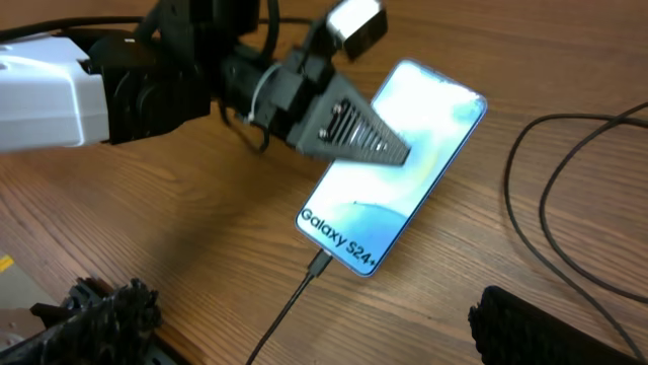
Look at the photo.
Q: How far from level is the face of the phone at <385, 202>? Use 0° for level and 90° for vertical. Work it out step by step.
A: Normal (right, down, forward): [-0.23, -0.02, -0.97]
Up: [-0.28, -0.30, -0.91]
Result: 17°
